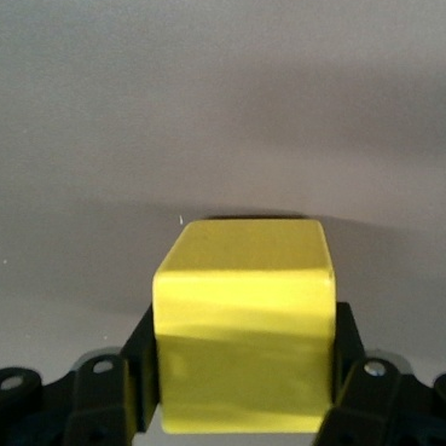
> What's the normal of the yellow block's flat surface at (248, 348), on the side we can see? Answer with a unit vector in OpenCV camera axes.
x=-0.09, y=0.25, z=-0.96
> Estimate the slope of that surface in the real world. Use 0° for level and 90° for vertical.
13°
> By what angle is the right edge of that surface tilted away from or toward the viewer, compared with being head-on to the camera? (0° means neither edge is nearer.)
Toward by 2°
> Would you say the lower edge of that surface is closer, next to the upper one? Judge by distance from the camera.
No
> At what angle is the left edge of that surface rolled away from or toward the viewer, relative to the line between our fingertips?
Toward by 2°
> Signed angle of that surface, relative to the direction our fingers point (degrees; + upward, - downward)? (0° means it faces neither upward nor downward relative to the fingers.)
0
